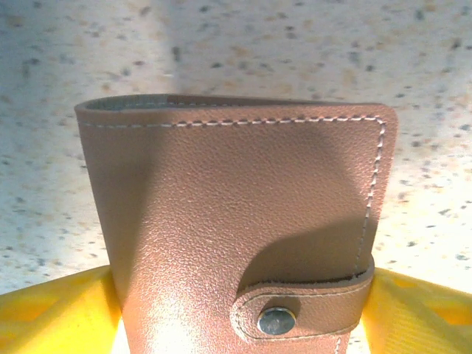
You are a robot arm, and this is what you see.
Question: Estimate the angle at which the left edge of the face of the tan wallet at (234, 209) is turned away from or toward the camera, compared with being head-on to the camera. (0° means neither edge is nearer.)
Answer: 4 deg toward

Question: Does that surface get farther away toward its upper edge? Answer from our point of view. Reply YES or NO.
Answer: NO

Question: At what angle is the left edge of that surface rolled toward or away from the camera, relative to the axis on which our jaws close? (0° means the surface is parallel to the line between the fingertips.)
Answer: 5 deg toward

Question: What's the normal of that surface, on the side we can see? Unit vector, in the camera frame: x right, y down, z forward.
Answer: x=0.06, y=0.38, z=-0.92

